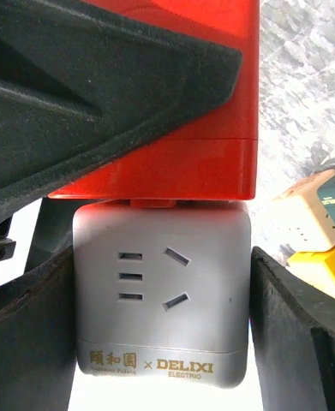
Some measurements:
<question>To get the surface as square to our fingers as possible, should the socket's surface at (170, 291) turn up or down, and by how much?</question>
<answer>Turn it 45° down.</answer>
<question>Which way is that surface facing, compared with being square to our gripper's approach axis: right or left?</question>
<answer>Left.</answer>
